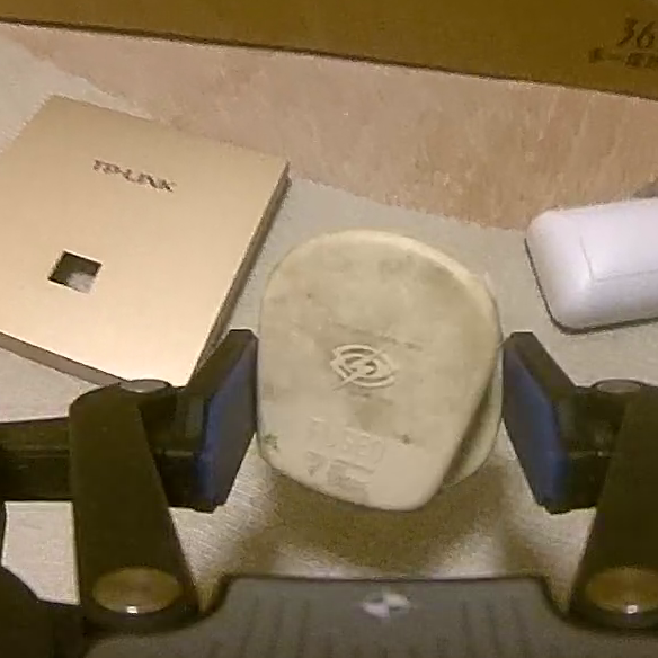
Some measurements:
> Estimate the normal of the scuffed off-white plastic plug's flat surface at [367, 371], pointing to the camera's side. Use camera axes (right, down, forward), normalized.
x=-0.25, y=0.06, z=-0.97
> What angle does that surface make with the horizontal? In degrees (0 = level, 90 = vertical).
39°
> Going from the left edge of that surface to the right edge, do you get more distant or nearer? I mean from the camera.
nearer
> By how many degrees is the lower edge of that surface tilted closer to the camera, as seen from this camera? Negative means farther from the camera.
-6
